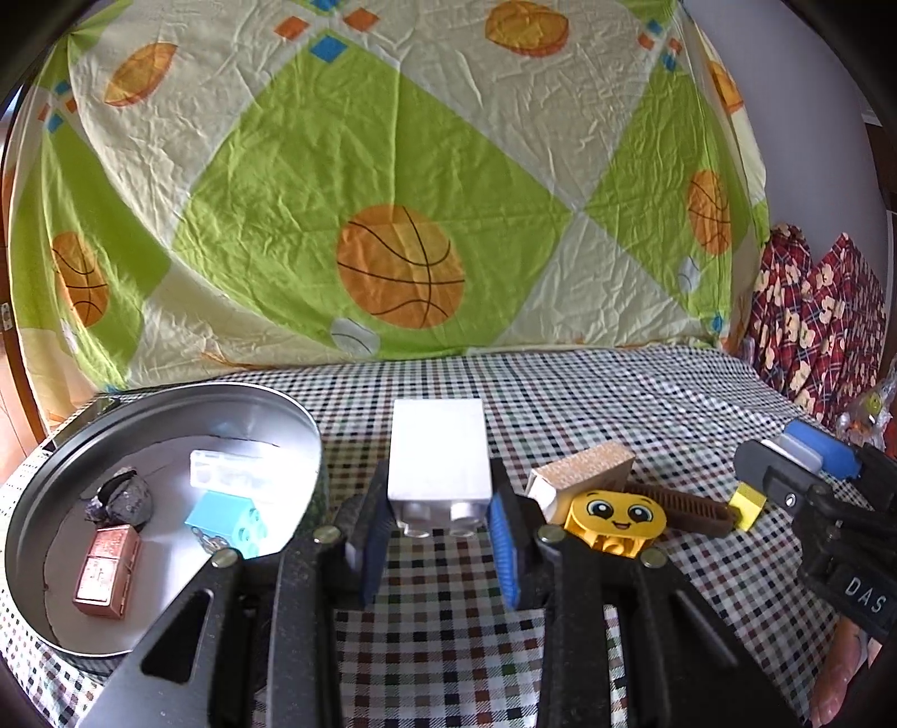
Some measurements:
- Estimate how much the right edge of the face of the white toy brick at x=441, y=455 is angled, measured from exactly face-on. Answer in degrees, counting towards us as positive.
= 0
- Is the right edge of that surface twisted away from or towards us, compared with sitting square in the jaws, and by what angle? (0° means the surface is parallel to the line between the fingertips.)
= towards us by 1°
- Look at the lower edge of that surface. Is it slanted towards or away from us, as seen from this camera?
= towards us
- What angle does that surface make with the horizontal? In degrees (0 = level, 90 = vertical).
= 25°
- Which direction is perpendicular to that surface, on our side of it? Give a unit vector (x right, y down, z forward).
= [0.02, -0.68, -0.73]
